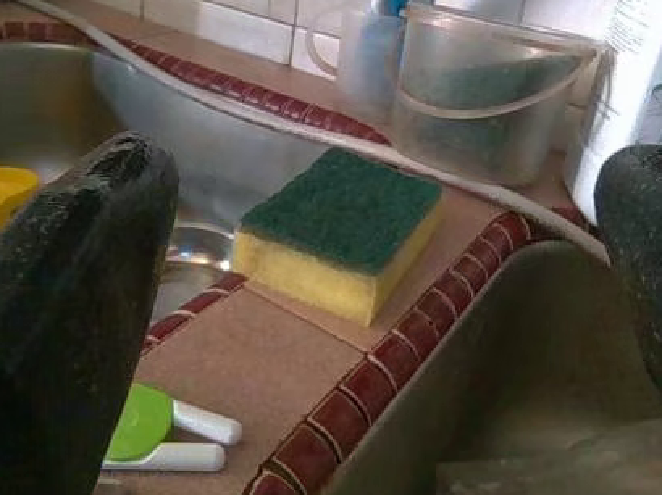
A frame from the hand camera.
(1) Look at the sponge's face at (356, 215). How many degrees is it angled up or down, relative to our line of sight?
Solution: up by 58°
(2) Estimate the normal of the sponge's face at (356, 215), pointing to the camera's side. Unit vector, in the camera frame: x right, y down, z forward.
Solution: [0.11, -0.82, -0.57]
